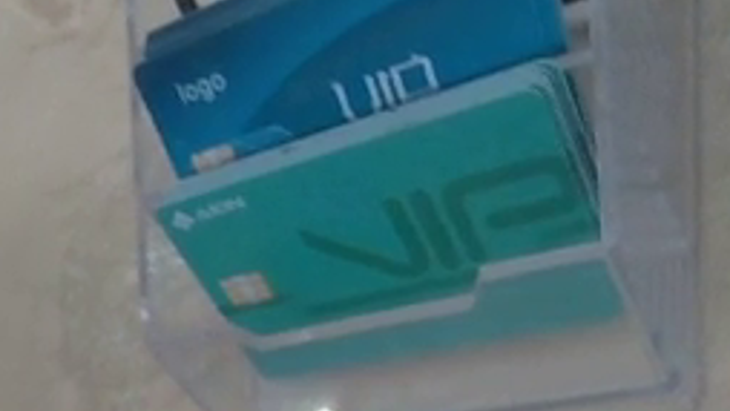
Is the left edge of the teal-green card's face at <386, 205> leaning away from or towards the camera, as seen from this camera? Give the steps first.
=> Normal (right, down, forward): (-0.25, 0.58, -0.78)
Result: Away from the camera.
